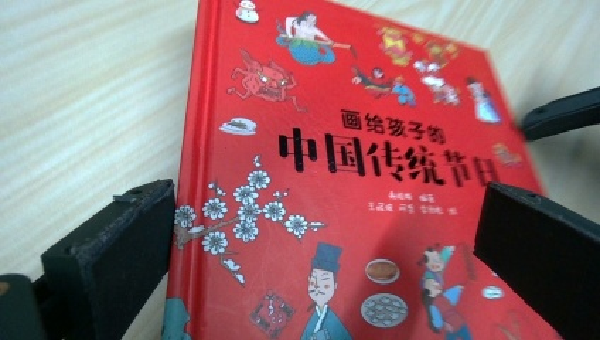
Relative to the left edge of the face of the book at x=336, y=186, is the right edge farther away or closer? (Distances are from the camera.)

farther away

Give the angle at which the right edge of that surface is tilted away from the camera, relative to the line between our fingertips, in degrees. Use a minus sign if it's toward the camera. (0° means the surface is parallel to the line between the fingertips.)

19

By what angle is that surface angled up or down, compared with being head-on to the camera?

up by 23°

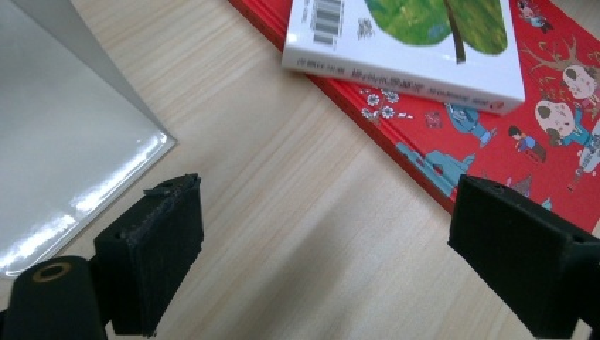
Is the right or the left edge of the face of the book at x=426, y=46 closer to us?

the left edge

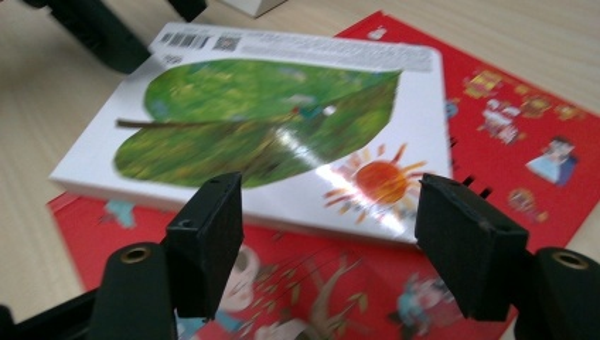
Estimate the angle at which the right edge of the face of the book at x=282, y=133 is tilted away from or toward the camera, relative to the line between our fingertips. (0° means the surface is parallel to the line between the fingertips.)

toward the camera by 3°

